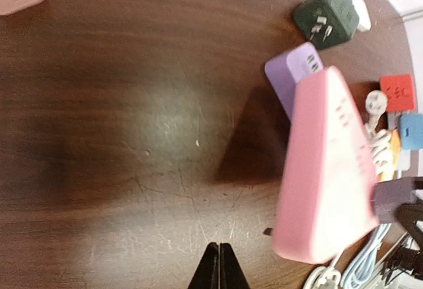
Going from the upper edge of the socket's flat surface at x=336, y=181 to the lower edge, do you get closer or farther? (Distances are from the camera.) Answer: closer
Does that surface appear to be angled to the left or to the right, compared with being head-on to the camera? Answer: right
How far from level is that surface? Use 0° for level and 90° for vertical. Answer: 13 degrees
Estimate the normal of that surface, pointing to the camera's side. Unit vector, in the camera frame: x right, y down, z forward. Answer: x=0.49, y=-0.18, z=-0.85
